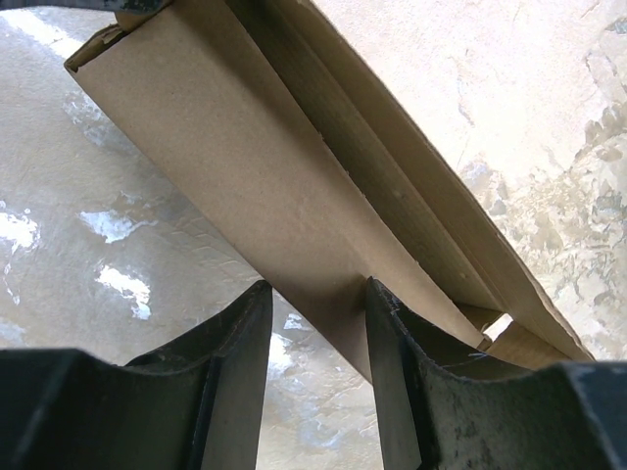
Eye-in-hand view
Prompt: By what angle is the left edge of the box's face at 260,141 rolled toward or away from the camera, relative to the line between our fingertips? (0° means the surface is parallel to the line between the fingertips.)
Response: Toward by 24 degrees.

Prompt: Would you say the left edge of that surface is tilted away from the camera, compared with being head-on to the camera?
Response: No.

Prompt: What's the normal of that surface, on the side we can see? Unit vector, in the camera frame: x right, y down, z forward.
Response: x=0.38, y=0.04, z=-0.92

